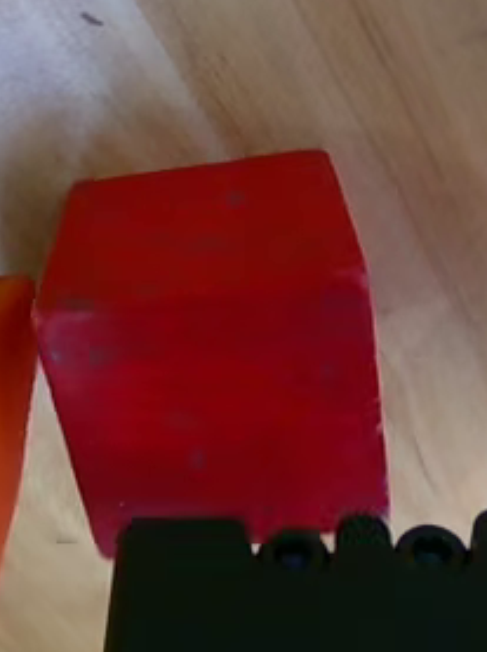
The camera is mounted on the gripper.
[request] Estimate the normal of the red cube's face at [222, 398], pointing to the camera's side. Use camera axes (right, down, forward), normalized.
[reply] (0.02, 0.49, -0.87)
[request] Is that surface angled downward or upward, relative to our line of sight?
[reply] Down.
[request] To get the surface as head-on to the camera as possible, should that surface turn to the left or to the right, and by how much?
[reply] 0°.
